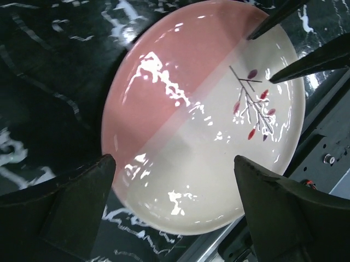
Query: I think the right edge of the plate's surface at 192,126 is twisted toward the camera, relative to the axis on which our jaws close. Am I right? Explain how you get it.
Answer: Normal (right, down, forward): (0.41, 0.25, -0.88)
Line between the fingertips: (1.00, 0.01, 0.00)
Result: Nope
